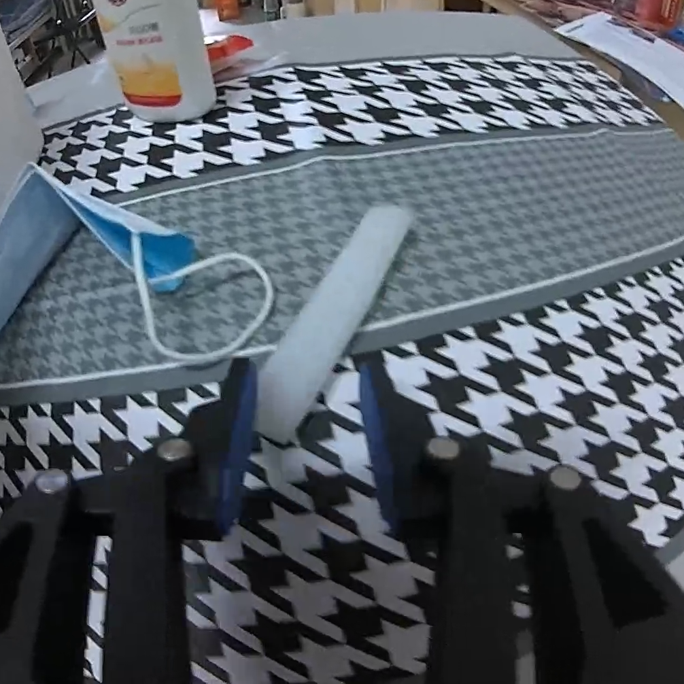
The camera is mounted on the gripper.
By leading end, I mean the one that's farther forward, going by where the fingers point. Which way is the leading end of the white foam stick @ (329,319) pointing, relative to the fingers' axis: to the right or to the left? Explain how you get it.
Ends: upper (395,203); lower (260,433)
Axis, lower to upper (right, down, forward): x=0.45, y=-0.81, z=0.38
Fingers: x=-0.08, y=-0.43, z=0.90
Result: To the right.
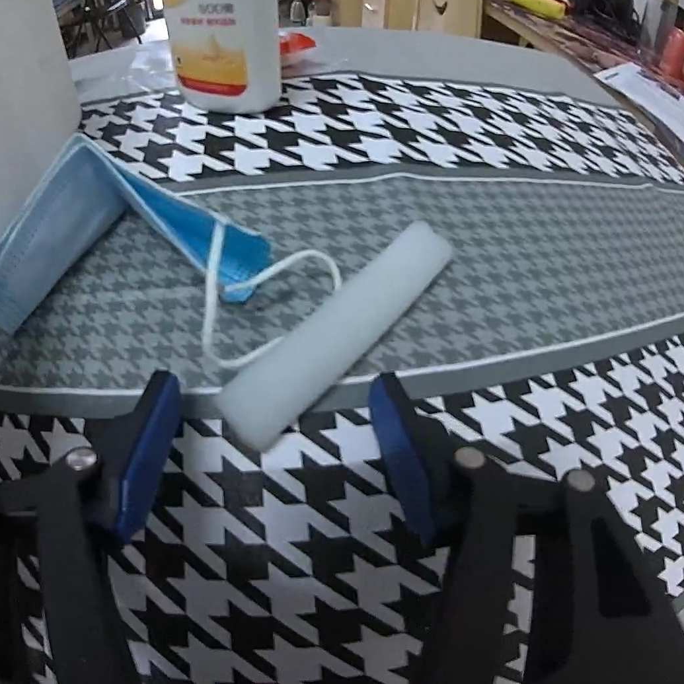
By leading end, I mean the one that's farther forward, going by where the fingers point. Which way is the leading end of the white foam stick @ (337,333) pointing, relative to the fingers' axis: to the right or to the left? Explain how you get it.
Ends: right (438,232); left (231,428)
Axis, left to right (right, down, forward): x=0.66, y=-0.63, z=0.41
Fingers: x=-0.16, y=-0.41, z=0.90
Result: To the right.
